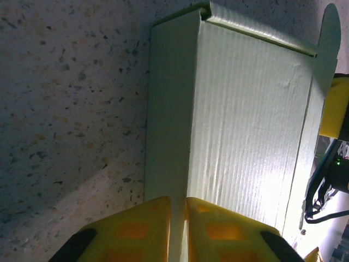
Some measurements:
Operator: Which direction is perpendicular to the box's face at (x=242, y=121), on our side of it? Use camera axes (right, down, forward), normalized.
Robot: x=0.58, y=0.21, z=-0.79
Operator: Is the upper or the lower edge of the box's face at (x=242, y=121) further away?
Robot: The lower edge.
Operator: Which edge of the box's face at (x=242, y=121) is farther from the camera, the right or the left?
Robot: The right edge.
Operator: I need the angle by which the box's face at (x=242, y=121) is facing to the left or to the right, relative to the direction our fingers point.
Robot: To the right by 37°.
